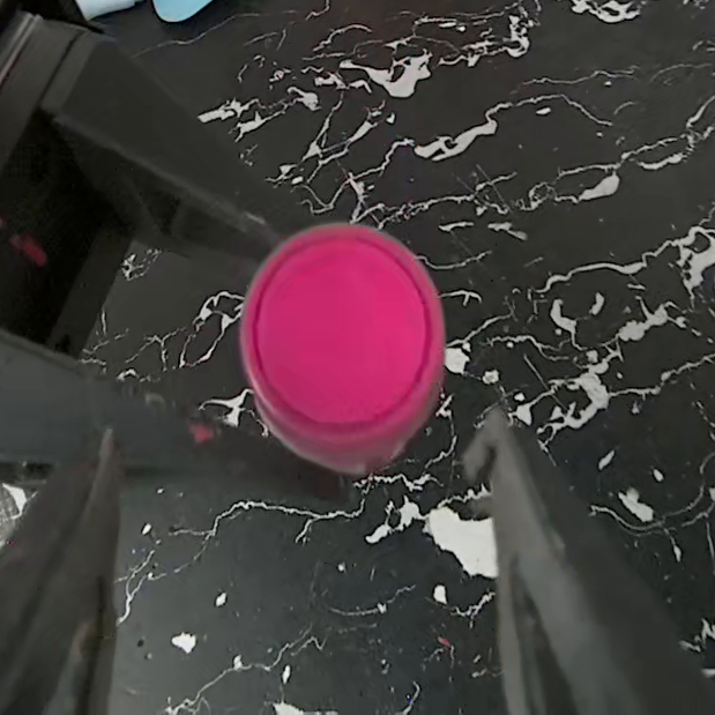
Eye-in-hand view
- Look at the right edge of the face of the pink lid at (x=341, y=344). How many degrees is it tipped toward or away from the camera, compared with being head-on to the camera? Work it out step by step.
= Normal (right, down, forward): x=-0.07, y=-0.17, z=-0.98
Result: toward the camera by 5 deg
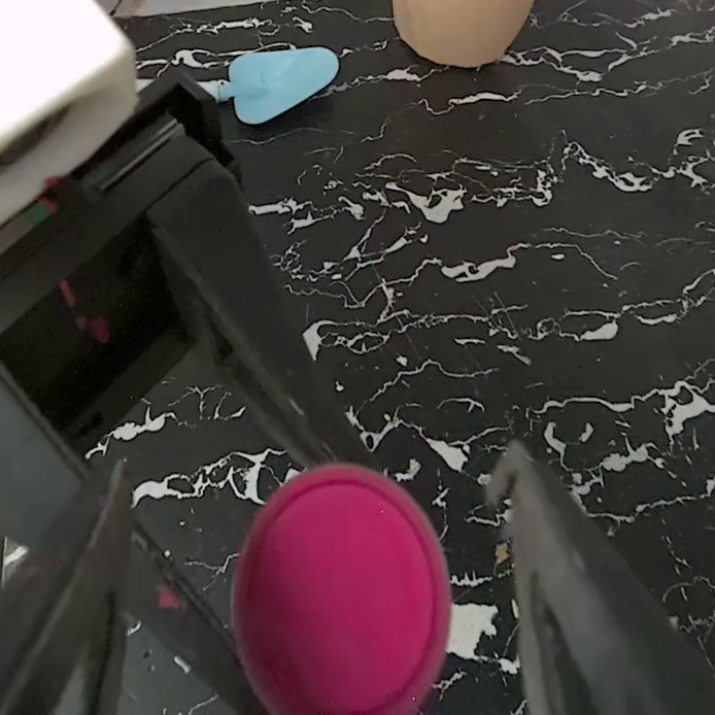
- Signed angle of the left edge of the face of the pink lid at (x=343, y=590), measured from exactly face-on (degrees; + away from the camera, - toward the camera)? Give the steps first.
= Normal (right, down, forward): x=0.00, y=-0.30, z=-0.95
Result: 1
